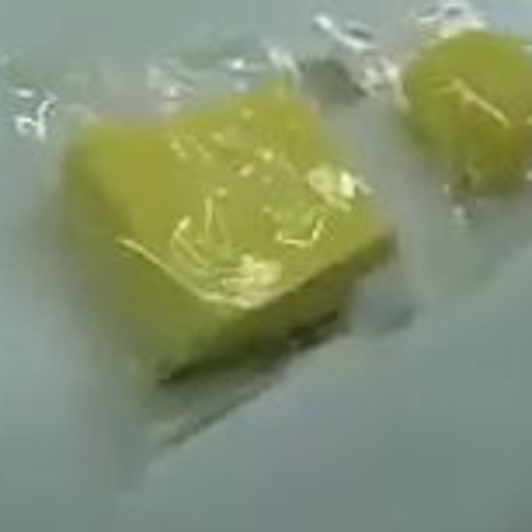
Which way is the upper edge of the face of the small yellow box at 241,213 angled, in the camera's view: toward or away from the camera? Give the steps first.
Normal (right, down, forward): (0.41, -0.46, -0.78)
Result: away
